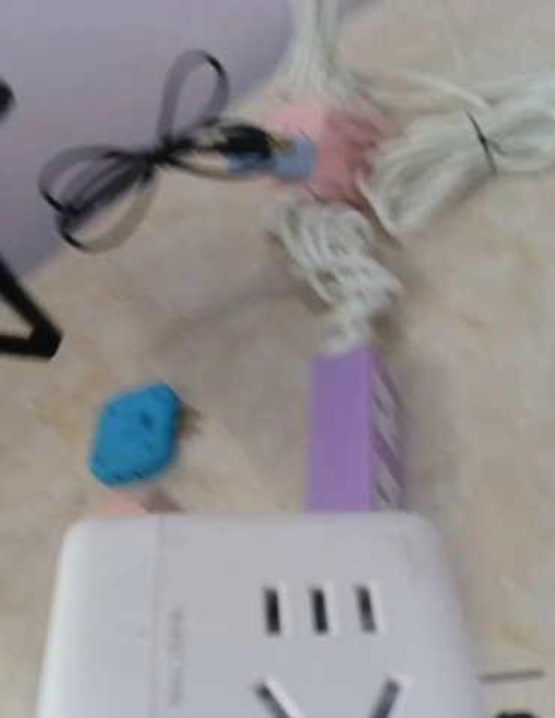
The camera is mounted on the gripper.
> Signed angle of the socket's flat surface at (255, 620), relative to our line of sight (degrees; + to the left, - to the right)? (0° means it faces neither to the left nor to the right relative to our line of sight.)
-4
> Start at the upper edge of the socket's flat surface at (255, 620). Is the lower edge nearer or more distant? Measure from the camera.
Nearer.
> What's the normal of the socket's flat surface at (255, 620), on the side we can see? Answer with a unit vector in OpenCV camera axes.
(0.07, -0.83, -0.55)
